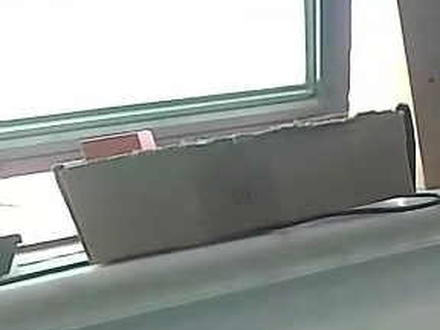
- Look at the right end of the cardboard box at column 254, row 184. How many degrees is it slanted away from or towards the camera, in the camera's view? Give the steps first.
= Ends: right column 414, row 146; left column 74, row 226
Axis, left to right (right, down, forward): x=0.96, y=-0.27, z=-0.04
Result: towards by 1°
